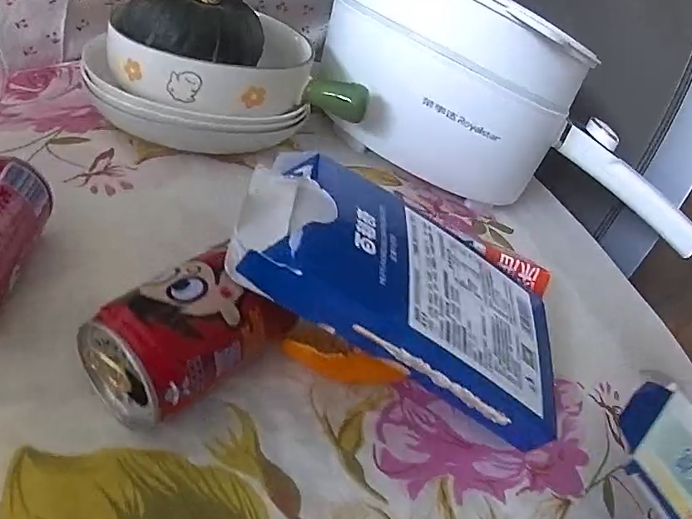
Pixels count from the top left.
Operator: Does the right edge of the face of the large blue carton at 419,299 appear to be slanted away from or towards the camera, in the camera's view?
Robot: Away.
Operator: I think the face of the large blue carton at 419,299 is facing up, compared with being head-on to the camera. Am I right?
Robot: Yep.
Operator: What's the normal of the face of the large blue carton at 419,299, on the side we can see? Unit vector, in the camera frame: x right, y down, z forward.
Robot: [0.53, -0.58, -0.62]
